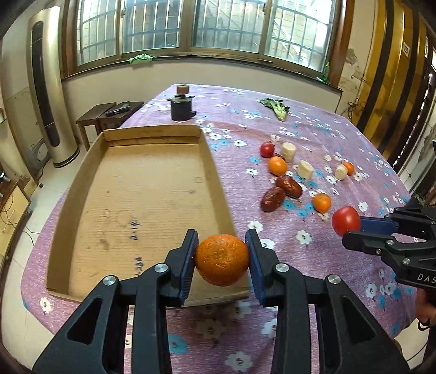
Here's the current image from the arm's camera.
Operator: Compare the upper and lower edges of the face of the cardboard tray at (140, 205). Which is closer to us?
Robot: the lower edge
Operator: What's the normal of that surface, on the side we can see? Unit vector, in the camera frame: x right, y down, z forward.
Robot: (0.14, -0.71, -0.69)
